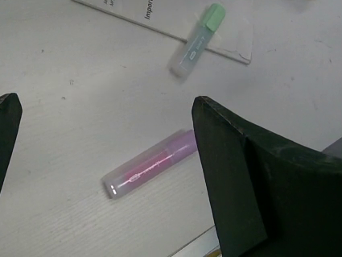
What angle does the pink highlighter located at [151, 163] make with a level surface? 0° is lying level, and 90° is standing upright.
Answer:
2 degrees
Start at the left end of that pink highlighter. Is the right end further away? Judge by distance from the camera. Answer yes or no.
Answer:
Yes
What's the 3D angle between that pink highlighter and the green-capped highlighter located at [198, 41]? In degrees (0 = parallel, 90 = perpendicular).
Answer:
27 degrees
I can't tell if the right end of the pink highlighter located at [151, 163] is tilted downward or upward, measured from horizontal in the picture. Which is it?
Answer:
Up
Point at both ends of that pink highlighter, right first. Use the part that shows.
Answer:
[195, 134] and [106, 192]
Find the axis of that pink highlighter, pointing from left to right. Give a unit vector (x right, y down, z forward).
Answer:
[0.75, -0.46, 0.47]
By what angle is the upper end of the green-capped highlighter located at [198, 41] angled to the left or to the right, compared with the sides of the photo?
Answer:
32 degrees right
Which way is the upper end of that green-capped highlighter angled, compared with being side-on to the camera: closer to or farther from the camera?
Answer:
Farther
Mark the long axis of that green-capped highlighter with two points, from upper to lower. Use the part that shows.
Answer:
[220, 5] and [177, 75]
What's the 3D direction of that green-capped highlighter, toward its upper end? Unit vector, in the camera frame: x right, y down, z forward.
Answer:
[0.49, -0.82, 0.30]
